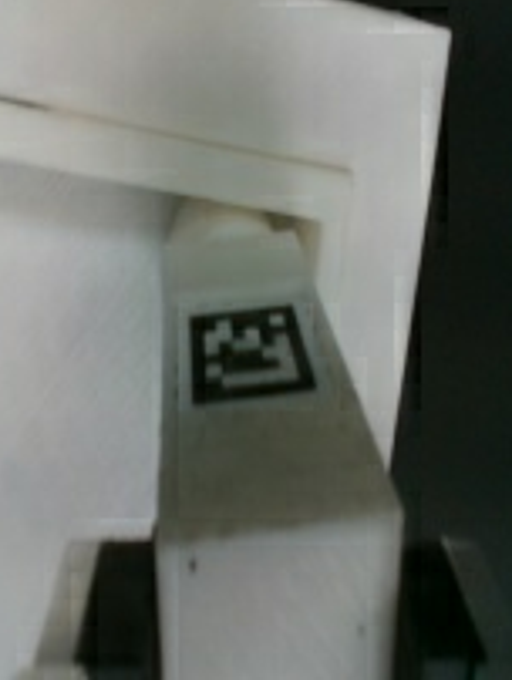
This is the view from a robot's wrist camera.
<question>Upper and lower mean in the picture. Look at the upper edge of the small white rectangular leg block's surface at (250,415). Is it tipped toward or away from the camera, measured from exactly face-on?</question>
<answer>Away.</answer>
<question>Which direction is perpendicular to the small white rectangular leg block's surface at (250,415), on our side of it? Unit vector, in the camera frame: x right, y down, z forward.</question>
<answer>(-0.01, -0.86, -0.51)</answer>
